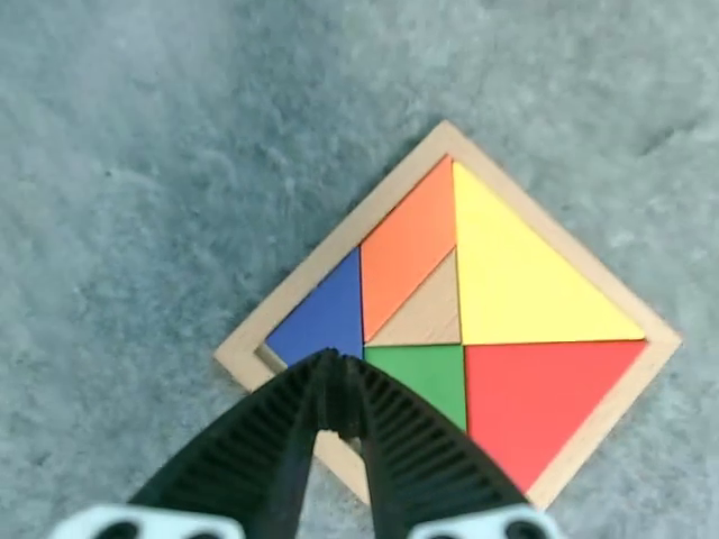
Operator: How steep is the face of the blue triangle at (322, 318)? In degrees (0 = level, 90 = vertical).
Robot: 3 degrees
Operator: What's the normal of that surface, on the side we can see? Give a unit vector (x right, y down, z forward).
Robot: (0.00, -0.17, -0.99)
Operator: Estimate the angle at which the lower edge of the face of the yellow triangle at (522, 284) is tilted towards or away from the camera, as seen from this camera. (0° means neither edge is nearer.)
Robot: towards by 9 degrees
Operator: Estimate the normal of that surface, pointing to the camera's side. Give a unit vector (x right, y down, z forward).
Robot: (0.06, -0.18, -0.98)
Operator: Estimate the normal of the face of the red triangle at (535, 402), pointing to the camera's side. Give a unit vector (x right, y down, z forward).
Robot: (0.06, -0.14, -0.99)
